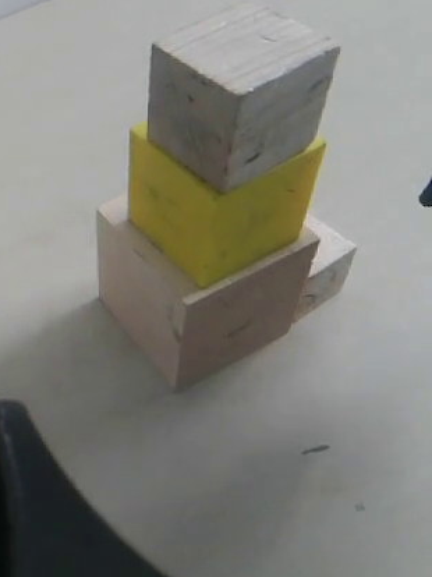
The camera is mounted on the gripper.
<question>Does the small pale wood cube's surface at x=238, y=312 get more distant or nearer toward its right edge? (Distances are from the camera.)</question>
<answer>More distant</answer>
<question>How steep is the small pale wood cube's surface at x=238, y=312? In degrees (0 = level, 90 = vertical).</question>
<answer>90 deg</answer>
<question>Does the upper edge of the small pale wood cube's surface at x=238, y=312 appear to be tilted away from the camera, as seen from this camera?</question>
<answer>Nope</answer>
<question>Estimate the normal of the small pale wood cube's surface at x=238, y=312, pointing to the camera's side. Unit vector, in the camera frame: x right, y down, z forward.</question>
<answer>(0.61, 0.66, -0.44)</answer>
